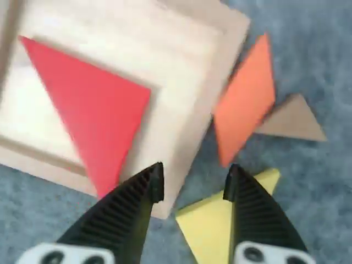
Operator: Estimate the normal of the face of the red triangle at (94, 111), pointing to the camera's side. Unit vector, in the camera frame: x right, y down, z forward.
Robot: x=0.08, y=0.20, z=-0.98
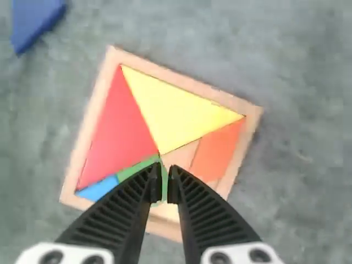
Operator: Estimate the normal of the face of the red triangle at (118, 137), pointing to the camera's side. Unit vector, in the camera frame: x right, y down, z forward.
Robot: x=0.01, y=0.11, z=-0.99
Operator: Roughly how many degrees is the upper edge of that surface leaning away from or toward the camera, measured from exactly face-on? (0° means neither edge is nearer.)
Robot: 8 degrees toward the camera
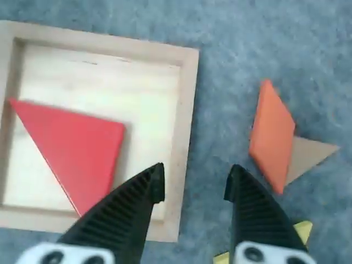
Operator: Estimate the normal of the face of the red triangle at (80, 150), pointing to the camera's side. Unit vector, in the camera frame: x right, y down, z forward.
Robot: x=0.07, y=-0.08, z=-0.99
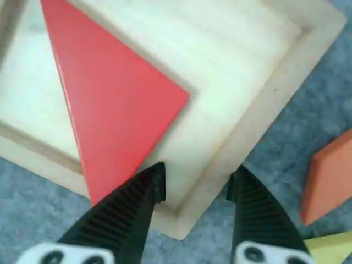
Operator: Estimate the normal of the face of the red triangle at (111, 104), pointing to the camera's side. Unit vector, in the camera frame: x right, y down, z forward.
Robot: x=0.01, y=0.28, z=-0.96
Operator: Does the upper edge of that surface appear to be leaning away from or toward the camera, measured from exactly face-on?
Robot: toward the camera
